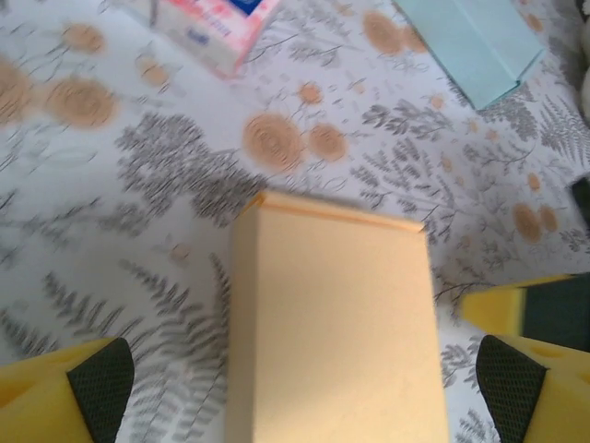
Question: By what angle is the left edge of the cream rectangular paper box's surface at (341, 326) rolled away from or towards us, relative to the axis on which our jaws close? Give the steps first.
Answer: Normal (right, down, forward): [0.44, -0.29, -0.85]
Line between the fingertips: [1.00, -0.02, -0.02]
Result: towards by 28°

